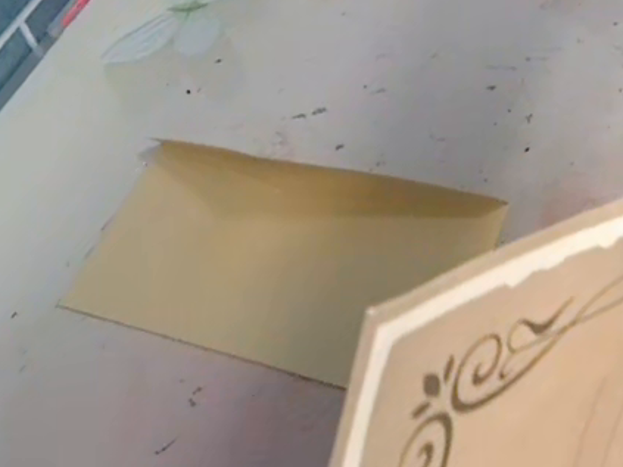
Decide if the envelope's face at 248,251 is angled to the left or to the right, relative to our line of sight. Left
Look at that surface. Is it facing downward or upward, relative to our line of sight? Up
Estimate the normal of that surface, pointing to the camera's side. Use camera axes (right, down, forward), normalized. (-0.29, -0.59, -0.75)
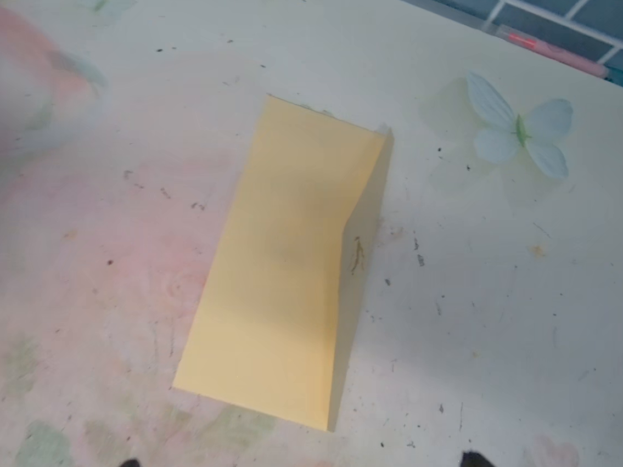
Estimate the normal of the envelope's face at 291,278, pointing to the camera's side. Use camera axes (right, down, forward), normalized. (0.17, -0.33, -0.93)
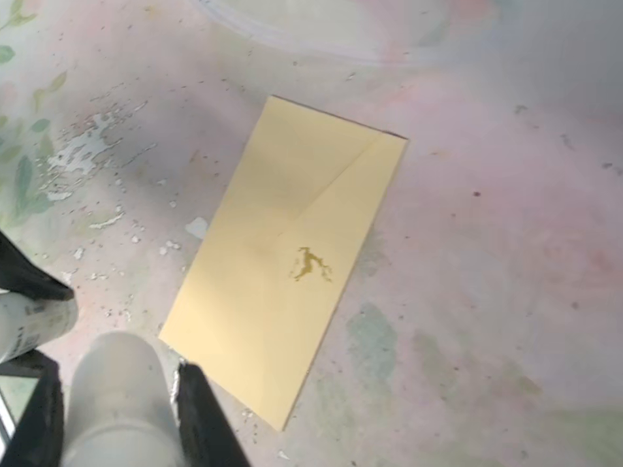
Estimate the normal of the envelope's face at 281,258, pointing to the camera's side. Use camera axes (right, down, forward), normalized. (-0.11, -0.15, -0.98)
